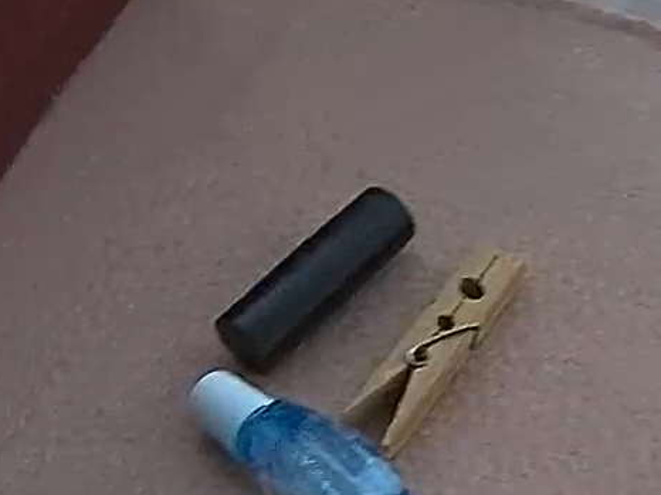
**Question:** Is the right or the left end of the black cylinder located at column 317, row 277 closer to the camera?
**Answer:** Left

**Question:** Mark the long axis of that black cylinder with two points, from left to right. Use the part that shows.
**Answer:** column 233, row 354 and column 401, row 201

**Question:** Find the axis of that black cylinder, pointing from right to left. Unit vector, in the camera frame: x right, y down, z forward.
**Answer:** x=-0.66, y=0.60, z=-0.45

